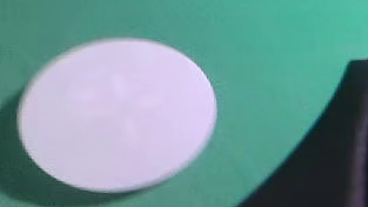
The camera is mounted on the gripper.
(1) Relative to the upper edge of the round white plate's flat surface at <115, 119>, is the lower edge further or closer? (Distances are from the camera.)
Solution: closer
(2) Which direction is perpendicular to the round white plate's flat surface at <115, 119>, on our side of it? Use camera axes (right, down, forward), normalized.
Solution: x=0.07, y=-0.60, z=-0.80
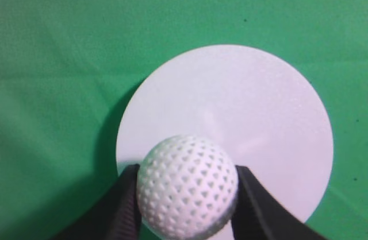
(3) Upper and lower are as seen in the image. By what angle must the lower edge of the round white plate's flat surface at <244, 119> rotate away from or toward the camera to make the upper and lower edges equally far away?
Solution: turn it toward the camera by 7 degrees
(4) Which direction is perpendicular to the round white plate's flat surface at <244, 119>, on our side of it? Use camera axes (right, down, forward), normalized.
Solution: x=-0.04, y=0.12, z=-0.99
